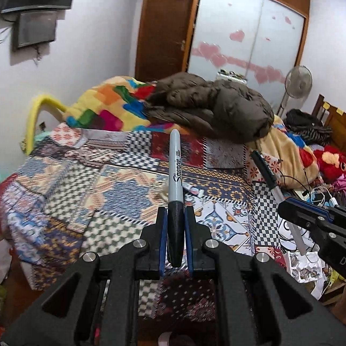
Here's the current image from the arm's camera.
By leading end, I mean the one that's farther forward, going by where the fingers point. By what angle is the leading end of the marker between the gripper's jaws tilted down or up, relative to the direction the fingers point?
35° up
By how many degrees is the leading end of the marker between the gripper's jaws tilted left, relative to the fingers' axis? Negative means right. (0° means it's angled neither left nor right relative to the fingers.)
1
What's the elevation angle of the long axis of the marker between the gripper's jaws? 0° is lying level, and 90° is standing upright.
8°
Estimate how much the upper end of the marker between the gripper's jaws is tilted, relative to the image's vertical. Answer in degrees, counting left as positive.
1
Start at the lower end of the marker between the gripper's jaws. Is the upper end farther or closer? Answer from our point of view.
Farther
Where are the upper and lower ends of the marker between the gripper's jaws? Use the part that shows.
(174, 129) and (177, 267)
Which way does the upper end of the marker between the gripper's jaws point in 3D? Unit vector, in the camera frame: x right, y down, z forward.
(-0.01, -0.78, 0.62)
